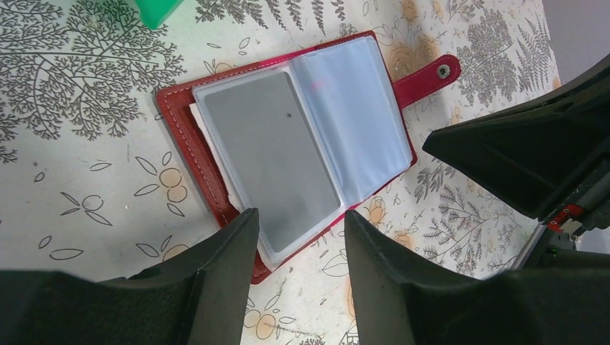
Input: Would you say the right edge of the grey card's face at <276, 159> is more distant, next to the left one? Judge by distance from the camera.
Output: yes
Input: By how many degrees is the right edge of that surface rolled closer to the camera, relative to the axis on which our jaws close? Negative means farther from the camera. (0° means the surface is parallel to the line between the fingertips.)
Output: -35
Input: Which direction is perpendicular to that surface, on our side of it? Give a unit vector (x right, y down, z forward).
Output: [0.57, -0.09, -0.81]
